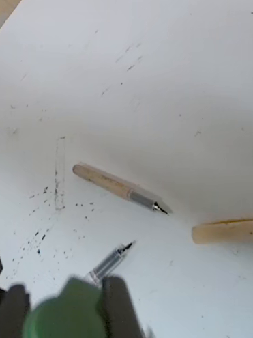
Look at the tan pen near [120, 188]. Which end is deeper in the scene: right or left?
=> the left end
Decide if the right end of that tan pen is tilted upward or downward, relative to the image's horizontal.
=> downward
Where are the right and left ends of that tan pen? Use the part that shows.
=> [170, 211] and [73, 165]
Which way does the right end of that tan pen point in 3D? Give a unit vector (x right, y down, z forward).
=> x=0.74, y=0.28, z=-0.62
